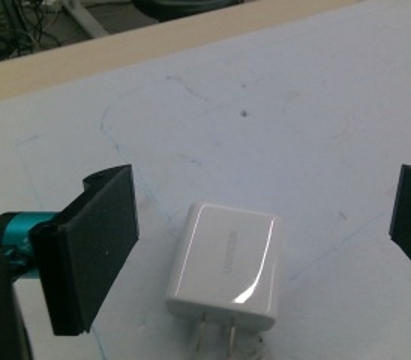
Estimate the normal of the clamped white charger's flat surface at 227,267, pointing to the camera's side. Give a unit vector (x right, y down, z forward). [0.01, -0.63, -0.77]
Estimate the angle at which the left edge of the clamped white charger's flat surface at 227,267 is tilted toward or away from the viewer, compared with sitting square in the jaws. 5 degrees toward
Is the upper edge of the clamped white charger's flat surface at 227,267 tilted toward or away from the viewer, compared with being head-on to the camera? Away
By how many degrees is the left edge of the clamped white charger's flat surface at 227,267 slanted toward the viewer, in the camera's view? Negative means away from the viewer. 4
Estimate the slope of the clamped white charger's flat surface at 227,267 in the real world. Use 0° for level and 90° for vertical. 2 degrees
